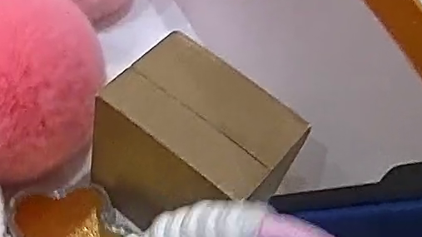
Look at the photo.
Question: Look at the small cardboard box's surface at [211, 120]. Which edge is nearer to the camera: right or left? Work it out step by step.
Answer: Normal (right, down, forward): x=0.19, y=-0.59, z=-0.79
Result: left

